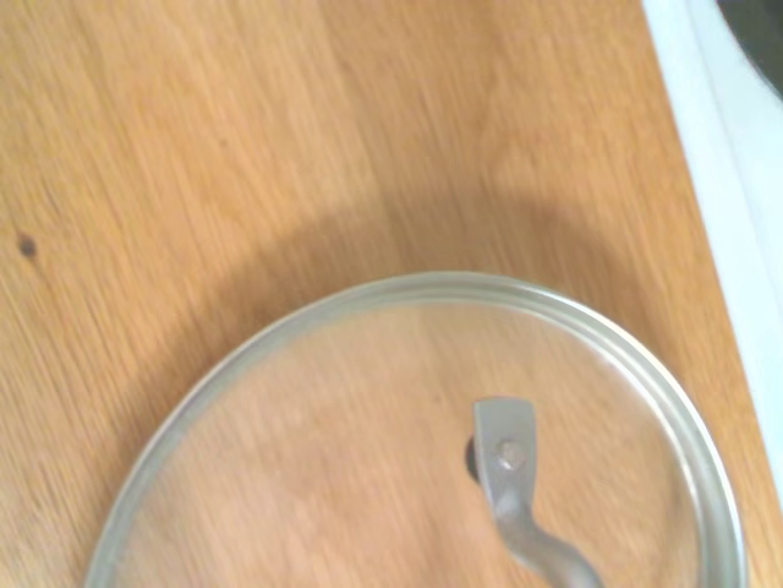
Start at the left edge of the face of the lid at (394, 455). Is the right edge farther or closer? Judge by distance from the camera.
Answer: Farther.
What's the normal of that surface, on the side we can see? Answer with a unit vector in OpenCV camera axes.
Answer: (0.36, -0.04, -0.93)
